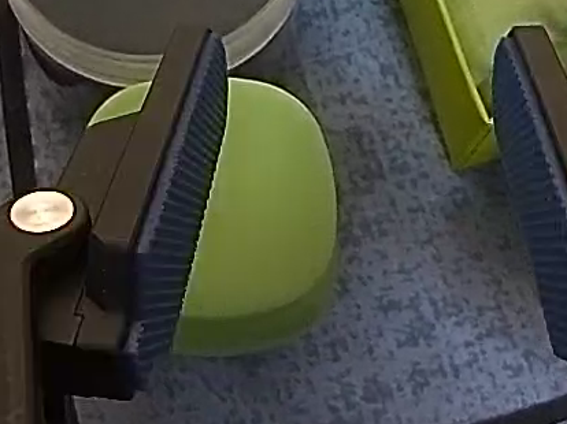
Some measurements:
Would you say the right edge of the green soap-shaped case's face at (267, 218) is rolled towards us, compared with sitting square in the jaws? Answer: No
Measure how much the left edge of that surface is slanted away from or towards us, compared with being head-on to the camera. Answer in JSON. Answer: {"direction": "towards", "degrees": 6}
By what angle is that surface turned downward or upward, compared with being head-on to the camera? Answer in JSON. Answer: {"direction": "up", "degrees": 14}
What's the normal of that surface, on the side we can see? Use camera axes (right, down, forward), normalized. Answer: x=0.12, y=-0.25, z=-0.96
